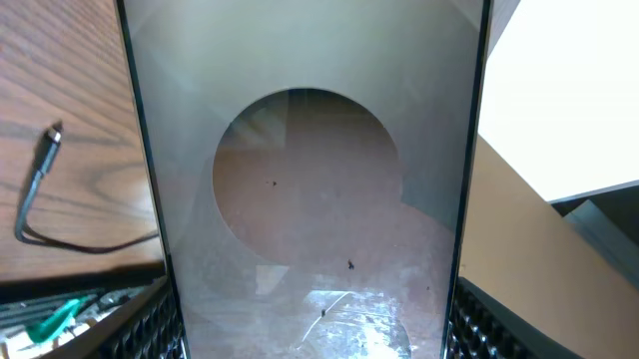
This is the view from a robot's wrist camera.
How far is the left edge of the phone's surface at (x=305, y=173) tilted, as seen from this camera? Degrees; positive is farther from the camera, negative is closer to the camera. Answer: 3
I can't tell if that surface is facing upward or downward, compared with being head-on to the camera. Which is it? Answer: downward
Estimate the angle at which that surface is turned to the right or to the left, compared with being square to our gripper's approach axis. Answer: 0 deg
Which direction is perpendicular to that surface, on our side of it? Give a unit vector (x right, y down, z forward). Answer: x=-0.01, y=0.31, z=-0.95
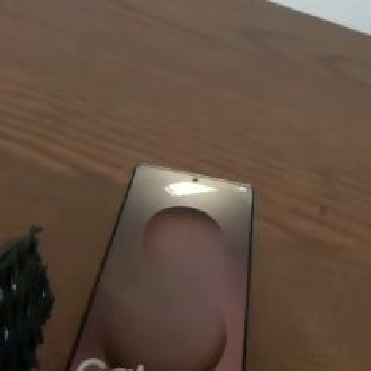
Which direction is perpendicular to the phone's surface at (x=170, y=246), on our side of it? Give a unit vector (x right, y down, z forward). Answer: x=0.15, y=-0.64, z=-0.75
